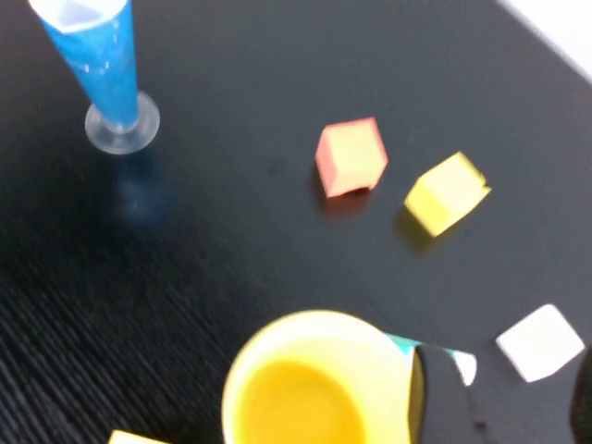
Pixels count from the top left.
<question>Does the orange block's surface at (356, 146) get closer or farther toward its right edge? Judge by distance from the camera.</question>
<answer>farther</answer>
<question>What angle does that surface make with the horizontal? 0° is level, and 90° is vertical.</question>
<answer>2°</answer>
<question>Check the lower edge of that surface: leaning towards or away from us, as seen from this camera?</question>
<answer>towards</answer>
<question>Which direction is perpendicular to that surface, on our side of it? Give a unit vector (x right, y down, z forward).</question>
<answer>x=0.12, y=-0.38, z=-0.92</answer>
